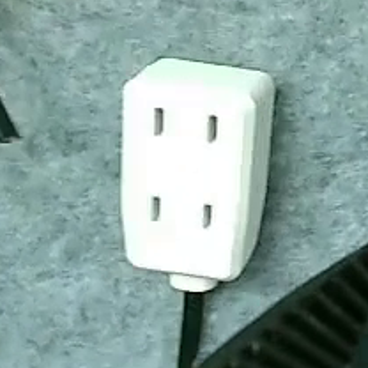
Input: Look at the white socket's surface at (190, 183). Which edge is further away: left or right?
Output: the left edge
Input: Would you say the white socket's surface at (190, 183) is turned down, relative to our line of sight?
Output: yes
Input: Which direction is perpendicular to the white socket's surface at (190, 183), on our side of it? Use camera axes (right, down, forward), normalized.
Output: x=-0.33, y=0.34, z=-0.88
